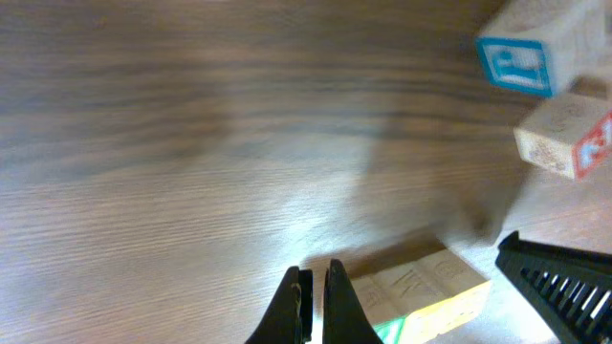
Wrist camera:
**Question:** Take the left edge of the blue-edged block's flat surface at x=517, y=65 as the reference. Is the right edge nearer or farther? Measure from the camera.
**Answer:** Nearer.

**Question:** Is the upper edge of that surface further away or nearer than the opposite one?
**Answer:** Nearer.

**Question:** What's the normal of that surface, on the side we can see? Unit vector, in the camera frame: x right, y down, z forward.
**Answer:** [-0.73, 0.69, -0.03]

